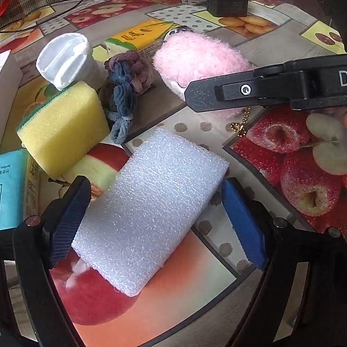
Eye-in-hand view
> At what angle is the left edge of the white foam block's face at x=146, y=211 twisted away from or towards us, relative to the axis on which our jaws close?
4 degrees away
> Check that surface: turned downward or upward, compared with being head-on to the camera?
up
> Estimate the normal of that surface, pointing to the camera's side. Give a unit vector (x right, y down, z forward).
[0.02, -0.38, -0.92]
